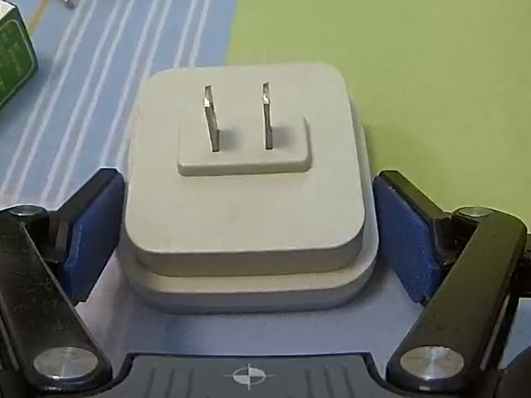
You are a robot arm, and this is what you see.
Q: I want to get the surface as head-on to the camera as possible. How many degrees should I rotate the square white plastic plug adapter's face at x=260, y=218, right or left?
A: turn it right by 3°
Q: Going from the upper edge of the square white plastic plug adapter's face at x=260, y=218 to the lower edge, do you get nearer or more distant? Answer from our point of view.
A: nearer
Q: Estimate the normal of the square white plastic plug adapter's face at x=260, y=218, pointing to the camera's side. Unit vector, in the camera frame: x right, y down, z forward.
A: x=-0.04, y=-0.44, z=-0.90
